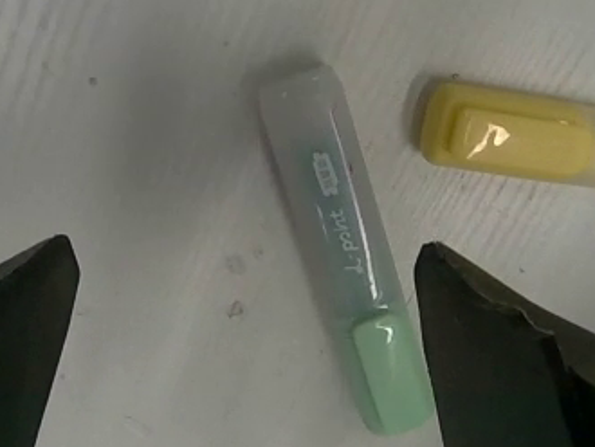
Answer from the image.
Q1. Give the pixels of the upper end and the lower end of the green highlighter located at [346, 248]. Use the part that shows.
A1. [291, 75] and [403, 432]

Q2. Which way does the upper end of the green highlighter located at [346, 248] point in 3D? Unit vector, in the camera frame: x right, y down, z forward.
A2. x=-0.30, y=-0.91, z=-0.30

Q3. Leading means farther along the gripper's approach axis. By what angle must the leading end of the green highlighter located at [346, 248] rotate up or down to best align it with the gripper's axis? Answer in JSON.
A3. {"turn": "down", "degrees": 53}

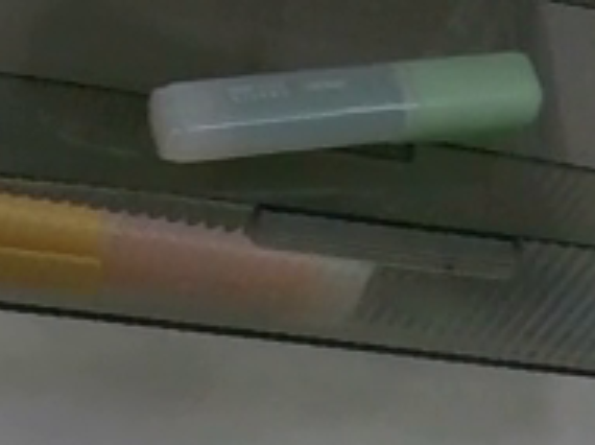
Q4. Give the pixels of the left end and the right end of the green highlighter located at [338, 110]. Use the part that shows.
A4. [148, 125] and [543, 94]

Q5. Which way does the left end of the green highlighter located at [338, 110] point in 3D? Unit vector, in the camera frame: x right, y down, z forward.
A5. x=-0.93, y=0.04, z=-0.36

